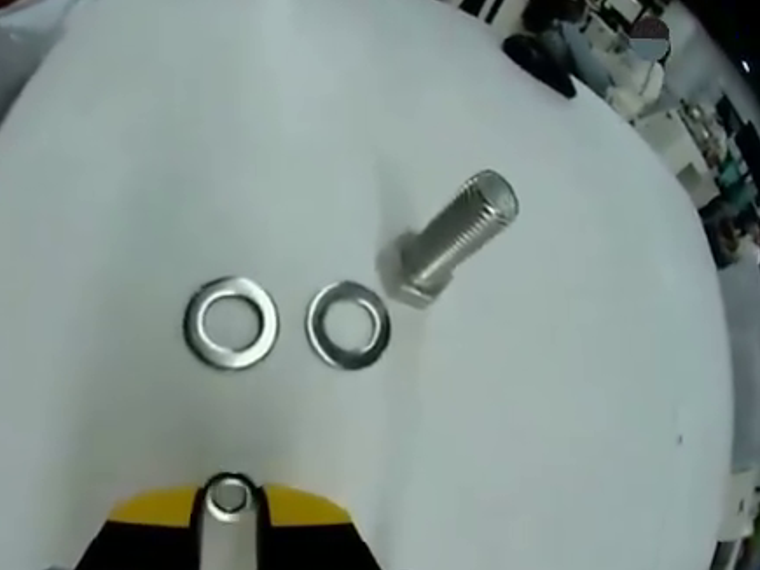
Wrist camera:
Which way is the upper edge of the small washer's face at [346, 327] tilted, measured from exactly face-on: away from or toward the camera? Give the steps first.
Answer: Normal (right, down, forward): (0.40, -0.37, -0.84)
Result: Away.
